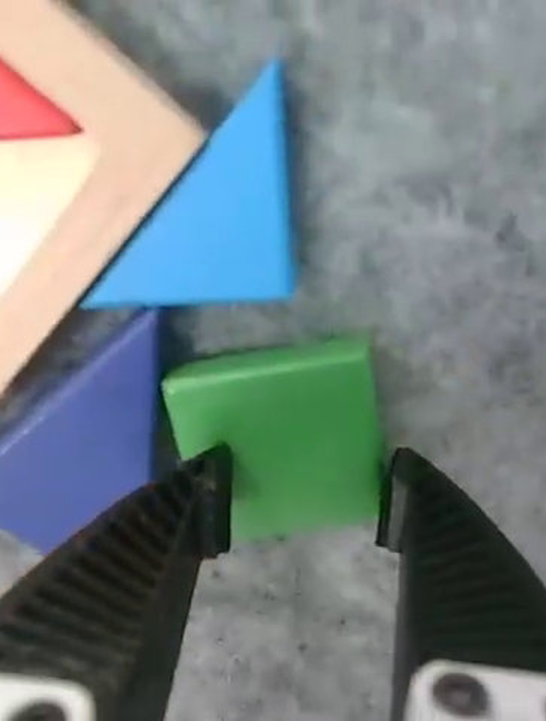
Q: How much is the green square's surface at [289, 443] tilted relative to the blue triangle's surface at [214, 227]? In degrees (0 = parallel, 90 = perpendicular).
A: 3 degrees
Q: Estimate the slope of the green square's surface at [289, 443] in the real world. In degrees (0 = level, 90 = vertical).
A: 3 degrees
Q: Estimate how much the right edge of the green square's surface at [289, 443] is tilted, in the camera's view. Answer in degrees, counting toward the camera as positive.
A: -1
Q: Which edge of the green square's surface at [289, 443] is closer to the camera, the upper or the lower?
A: the upper edge
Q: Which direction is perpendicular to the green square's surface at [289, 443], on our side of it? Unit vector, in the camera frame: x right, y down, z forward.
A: x=0.00, y=0.45, z=-0.89
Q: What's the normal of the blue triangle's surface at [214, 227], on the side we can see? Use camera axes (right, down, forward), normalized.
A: x=-0.03, y=0.41, z=-0.91
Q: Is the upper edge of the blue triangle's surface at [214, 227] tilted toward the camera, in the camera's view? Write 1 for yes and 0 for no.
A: 1
